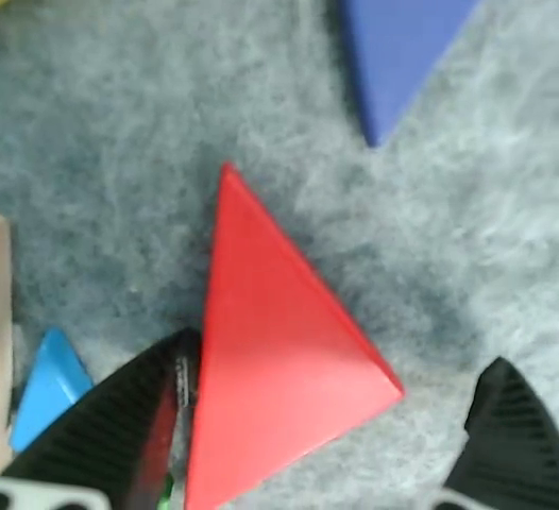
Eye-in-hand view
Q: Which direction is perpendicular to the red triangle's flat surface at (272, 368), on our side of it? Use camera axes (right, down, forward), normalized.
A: [0.05, 0.35, -0.93]
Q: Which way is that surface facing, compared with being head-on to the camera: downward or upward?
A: down
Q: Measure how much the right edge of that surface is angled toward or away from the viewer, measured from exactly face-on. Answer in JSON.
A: {"direction": "away", "degrees": 2}
